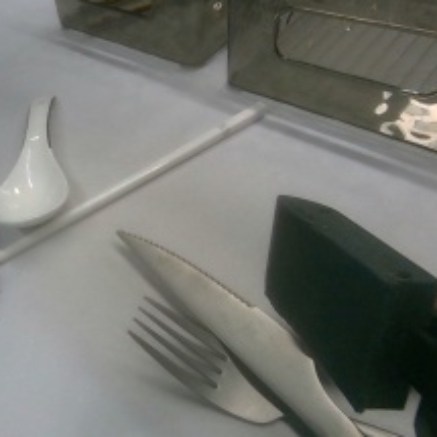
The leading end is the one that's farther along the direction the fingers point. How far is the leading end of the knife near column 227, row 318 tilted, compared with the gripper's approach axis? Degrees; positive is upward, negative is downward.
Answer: 20
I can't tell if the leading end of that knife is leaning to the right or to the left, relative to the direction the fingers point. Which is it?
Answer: Left.
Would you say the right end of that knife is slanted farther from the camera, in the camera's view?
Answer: No.
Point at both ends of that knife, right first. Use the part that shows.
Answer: column 359, row 435 and column 124, row 226
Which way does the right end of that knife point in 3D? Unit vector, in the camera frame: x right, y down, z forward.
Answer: [0.72, 0.53, -0.44]
